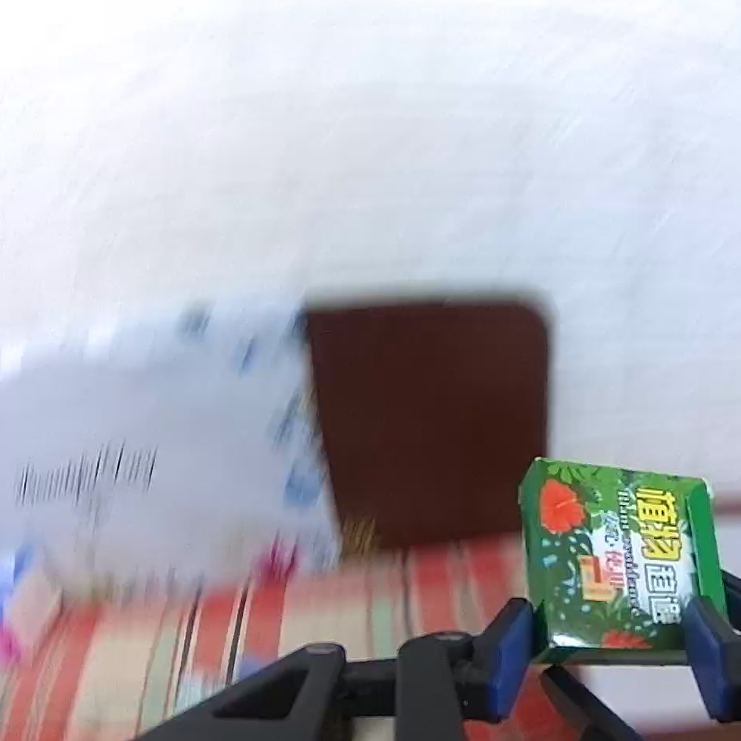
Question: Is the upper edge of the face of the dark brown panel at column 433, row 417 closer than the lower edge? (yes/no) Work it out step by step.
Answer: Normal (right, down, forward): (0.03, 0.24, -0.97)
Result: yes

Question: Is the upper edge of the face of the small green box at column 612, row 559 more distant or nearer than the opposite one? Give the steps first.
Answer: Normal (right, down, forward): (-0.04, -0.60, -0.80)
Result: more distant

